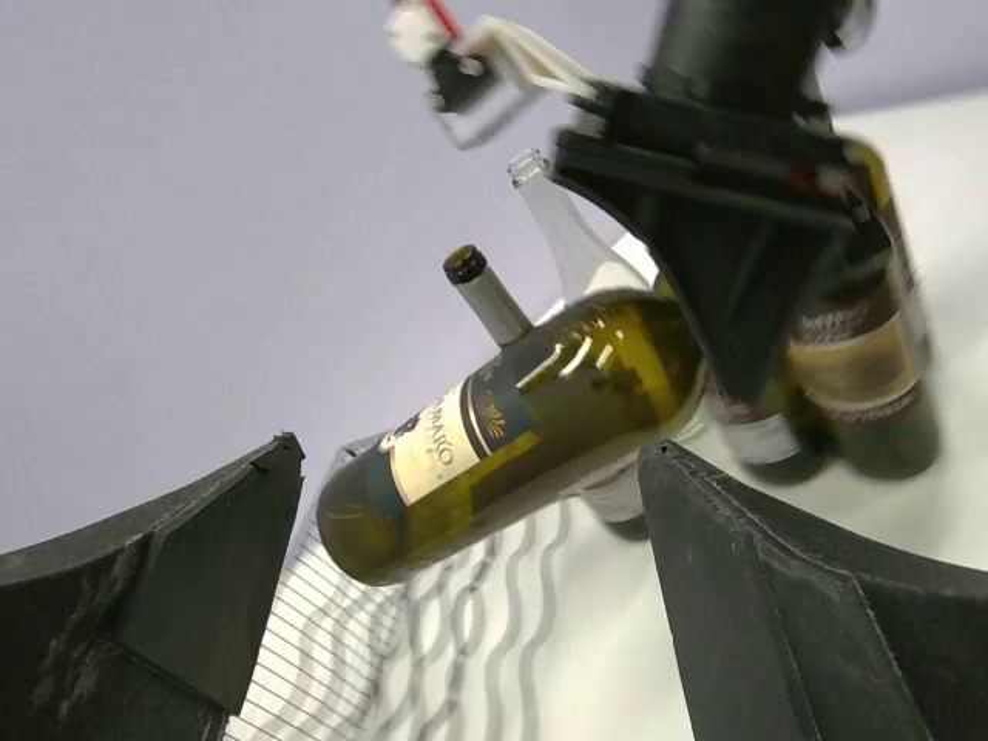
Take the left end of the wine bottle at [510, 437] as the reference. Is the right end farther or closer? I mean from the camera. Closer.
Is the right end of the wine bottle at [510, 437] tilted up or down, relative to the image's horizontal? Up.
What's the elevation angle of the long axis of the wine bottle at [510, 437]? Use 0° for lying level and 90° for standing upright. 10°.
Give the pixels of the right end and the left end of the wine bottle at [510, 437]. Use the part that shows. [688, 322] and [329, 555]
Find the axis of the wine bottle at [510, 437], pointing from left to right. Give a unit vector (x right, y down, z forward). (0.74, -0.53, -0.42)
